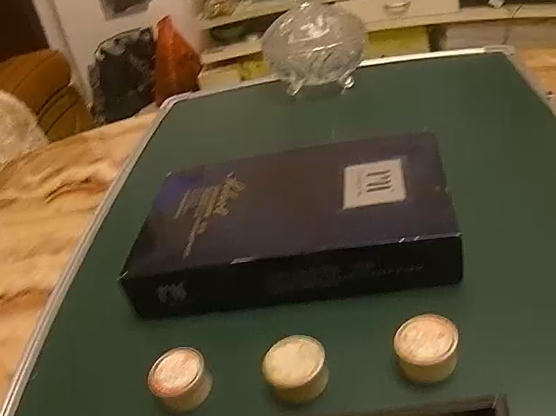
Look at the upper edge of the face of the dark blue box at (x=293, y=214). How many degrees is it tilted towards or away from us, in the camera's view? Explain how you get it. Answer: Normal (right, down, forward): [-0.24, -0.81, -0.54]
Result: 55 deg away
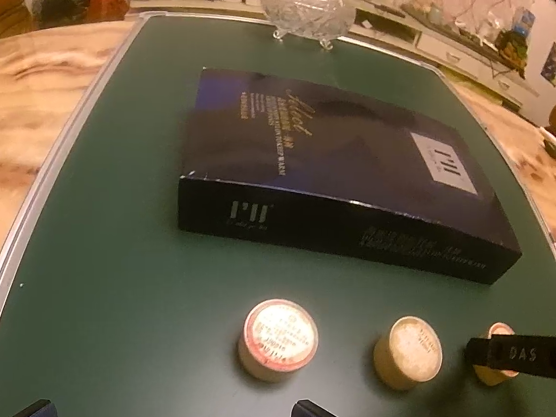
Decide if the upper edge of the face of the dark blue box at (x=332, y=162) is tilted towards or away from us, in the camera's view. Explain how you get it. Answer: Normal (right, down, forward): [0.22, -0.68, -0.70]
Result: away
